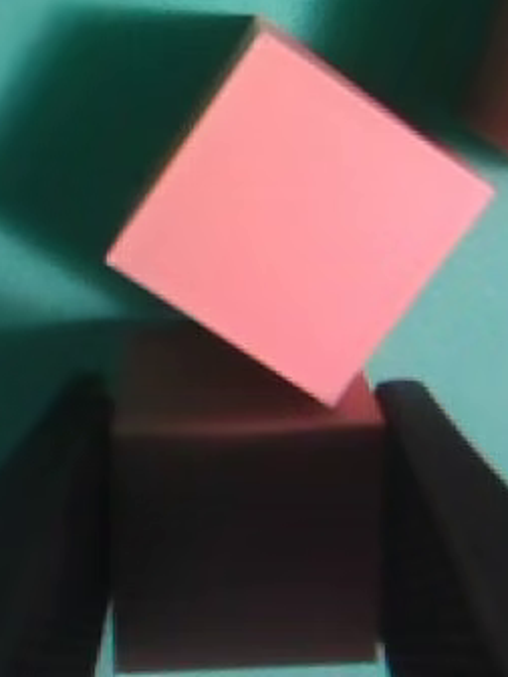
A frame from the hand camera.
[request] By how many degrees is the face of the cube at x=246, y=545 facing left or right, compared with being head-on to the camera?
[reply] 4° right
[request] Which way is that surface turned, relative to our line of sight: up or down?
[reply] Down
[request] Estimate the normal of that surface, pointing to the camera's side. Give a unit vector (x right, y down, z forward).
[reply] x=0.07, y=0.29, z=-0.95
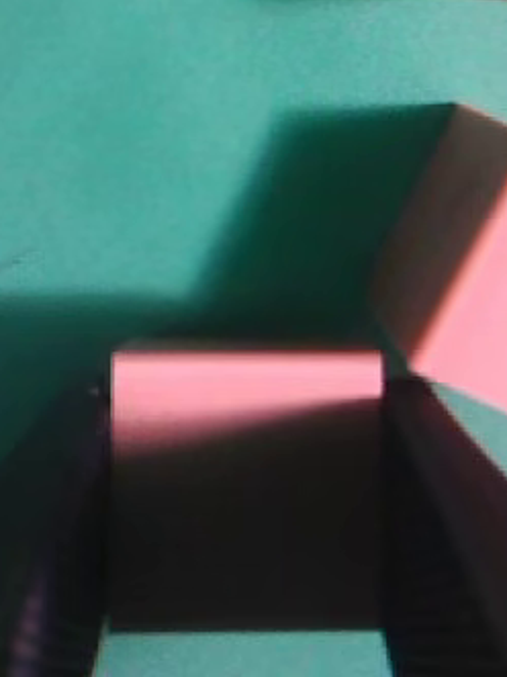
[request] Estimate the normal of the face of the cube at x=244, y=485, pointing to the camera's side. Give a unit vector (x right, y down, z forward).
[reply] x=0.04, y=0.14, z=-0.99
